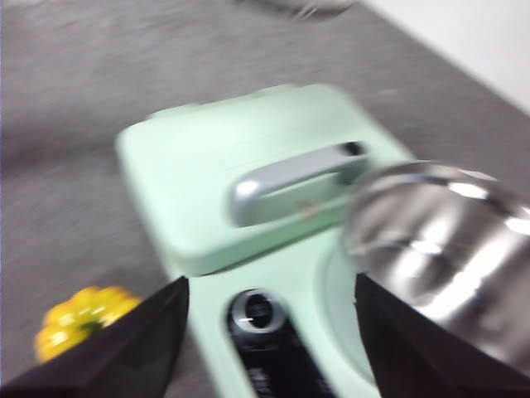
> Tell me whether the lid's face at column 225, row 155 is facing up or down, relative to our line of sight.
Up.
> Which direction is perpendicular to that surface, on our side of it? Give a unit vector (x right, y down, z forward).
[0.10, -0.63, -0.77]
